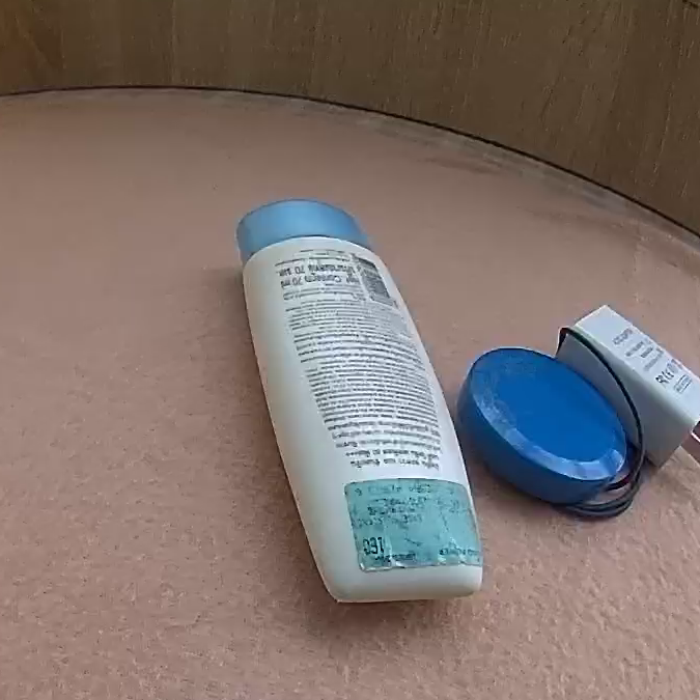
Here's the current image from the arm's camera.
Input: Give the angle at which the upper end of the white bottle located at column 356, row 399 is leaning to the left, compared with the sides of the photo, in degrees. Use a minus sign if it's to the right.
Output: 16
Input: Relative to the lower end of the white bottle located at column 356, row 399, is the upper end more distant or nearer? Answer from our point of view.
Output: More distant
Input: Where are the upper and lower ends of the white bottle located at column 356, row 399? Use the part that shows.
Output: column 290, row 197 and column 406, row 609
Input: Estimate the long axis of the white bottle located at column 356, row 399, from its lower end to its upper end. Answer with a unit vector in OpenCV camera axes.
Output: (-0.19, -0.71, 0.68)
